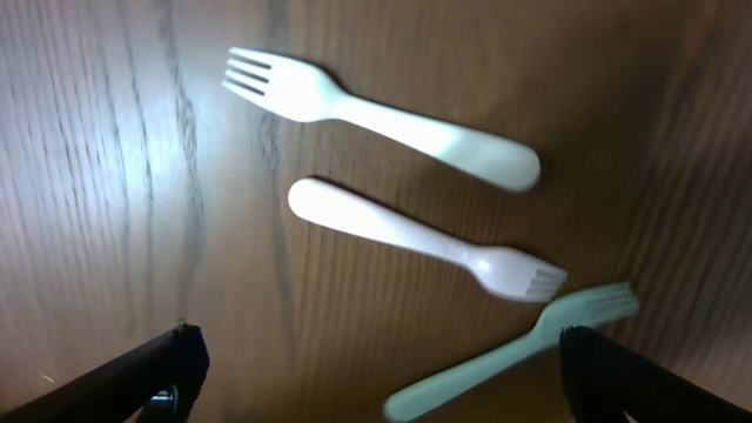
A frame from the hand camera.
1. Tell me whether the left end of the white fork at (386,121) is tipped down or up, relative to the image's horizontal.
up
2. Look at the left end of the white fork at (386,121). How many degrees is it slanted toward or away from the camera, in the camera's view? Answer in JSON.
{"direction": "toward", "degrees": 5}
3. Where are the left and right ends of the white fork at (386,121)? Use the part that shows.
(225,65) and (539,174)
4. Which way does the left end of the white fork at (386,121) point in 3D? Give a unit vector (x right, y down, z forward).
(-0.95, -0.30, -0.12)
